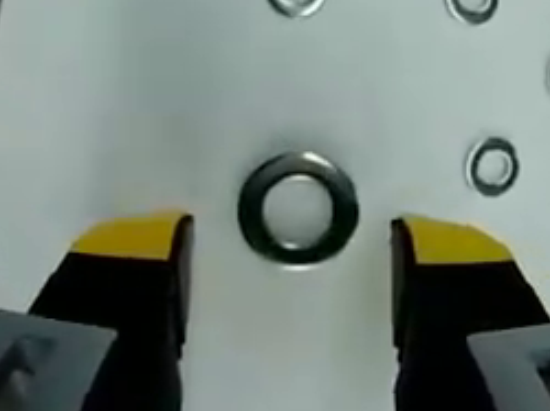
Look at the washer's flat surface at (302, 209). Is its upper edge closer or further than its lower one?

closer

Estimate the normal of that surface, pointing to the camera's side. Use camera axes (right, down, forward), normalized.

[-0.05, 0.16, -0.99]

